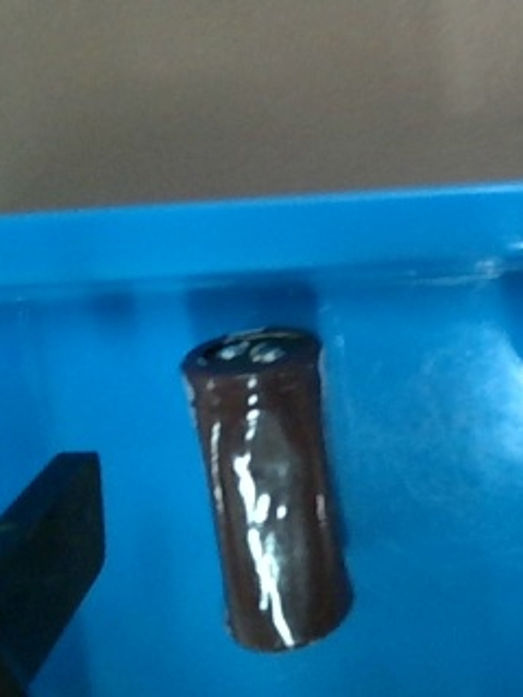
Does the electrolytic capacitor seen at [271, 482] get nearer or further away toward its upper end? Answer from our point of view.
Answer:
Nearer
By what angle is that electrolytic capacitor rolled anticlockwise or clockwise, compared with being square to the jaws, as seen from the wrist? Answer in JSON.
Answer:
{"direction": "anticlockwise", "degrees": 6}
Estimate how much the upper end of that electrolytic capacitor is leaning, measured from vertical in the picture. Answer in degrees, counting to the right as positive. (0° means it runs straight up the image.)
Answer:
-9
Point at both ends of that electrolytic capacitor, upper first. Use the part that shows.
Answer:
[248, 331] and [297, 648]
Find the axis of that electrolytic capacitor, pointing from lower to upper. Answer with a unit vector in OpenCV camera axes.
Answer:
x=-0.16, y=-0.95, z=-0.27
